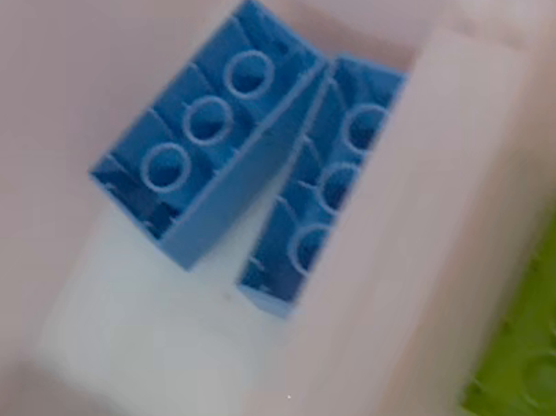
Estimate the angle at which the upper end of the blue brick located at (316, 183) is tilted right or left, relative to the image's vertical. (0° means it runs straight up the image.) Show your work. Ends: upper (370, 56); lower (263, 307)
Result: right by 23°
